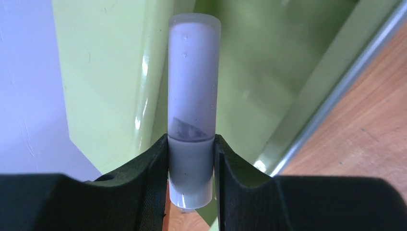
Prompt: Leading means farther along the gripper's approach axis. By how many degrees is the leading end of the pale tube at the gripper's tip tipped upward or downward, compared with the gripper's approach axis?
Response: Up by 51°.

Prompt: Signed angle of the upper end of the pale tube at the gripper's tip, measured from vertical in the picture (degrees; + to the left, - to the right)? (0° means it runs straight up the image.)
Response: -2

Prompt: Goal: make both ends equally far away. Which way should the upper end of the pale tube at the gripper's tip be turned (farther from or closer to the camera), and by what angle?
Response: Turn it farther from the camera by 12°.

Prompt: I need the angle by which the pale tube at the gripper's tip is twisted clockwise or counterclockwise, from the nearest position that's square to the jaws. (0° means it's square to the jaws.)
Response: CW by 3°.

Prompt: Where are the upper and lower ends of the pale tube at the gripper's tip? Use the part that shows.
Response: x=195, y=13 and x=190, y=208

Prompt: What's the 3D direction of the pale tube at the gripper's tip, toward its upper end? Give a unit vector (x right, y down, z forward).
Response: x=0.04, y=-0.98, z=-0.19

